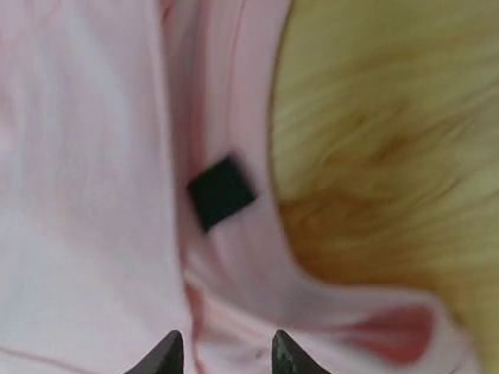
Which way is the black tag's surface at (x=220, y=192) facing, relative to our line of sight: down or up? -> Down
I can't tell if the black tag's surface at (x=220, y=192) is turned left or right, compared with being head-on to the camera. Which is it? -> Left
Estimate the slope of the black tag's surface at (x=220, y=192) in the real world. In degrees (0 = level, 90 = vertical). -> 6 degrees
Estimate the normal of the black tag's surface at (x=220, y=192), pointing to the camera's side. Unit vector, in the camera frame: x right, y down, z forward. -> [-0.39, 0.27, -0.88]
